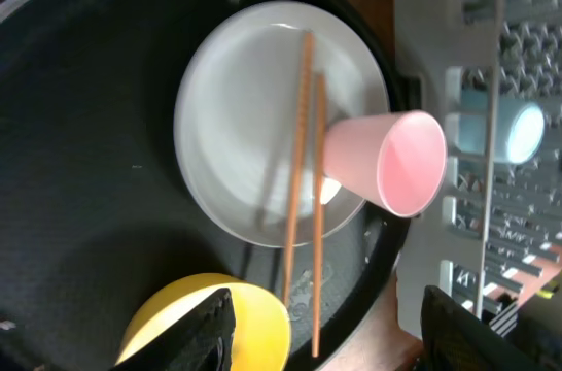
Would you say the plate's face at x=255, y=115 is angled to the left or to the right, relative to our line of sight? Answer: right
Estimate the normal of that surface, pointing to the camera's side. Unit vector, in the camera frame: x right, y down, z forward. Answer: x=0.47, y=0.22, z=-0.86
